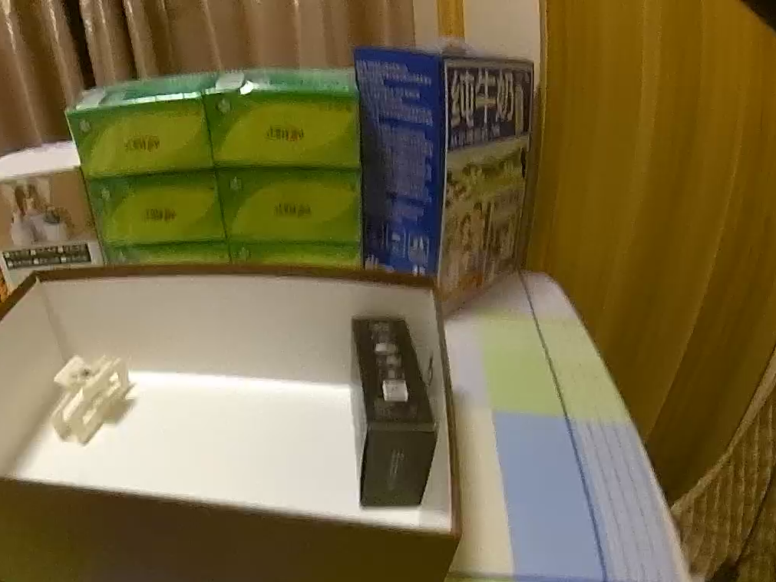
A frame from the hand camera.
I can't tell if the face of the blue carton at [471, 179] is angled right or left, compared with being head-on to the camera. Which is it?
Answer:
right
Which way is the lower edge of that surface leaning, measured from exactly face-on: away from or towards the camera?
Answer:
away from the camera
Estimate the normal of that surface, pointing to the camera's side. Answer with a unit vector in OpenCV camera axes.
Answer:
x=0.81, y=0.33, z=-0.49
